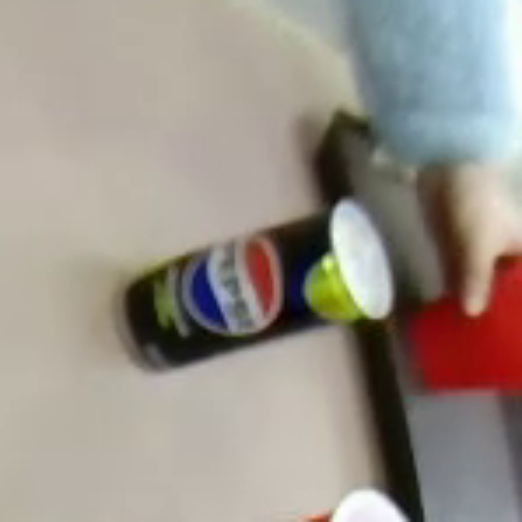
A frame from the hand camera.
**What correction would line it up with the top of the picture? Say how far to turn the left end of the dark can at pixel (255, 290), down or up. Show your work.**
Ends: left (123, 327); right (387, 255)
Result: turn it 15° up

